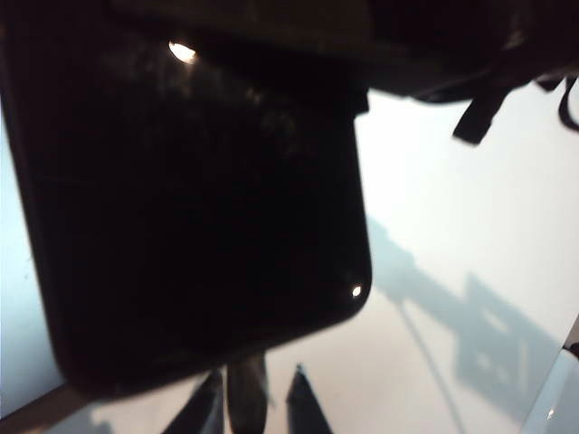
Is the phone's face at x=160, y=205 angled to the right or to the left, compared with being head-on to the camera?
Right.
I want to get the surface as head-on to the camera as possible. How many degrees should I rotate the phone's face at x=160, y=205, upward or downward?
Turn it down by 4 degrees.
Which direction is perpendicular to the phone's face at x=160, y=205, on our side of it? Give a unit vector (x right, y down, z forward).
(0.47, -0.05, -0.88)
